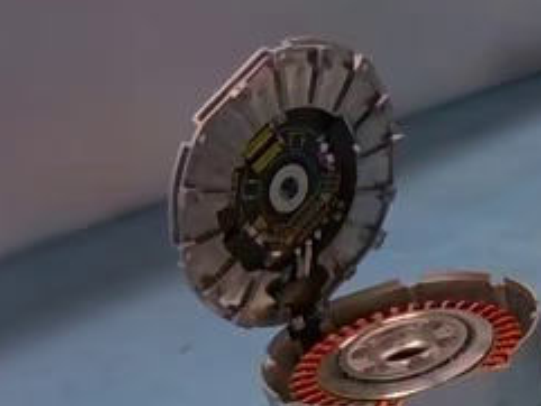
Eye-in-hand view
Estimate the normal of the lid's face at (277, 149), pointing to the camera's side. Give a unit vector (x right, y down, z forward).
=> [0.44, 0.19, -0.88]
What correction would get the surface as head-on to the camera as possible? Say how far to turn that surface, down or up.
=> Turn it up by 10°
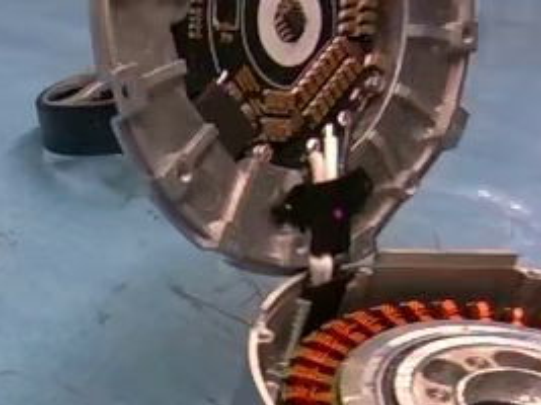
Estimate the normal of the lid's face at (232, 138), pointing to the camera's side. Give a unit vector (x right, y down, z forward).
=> [0.67, -0.18, -0.72]
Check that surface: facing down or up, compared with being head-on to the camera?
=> Up
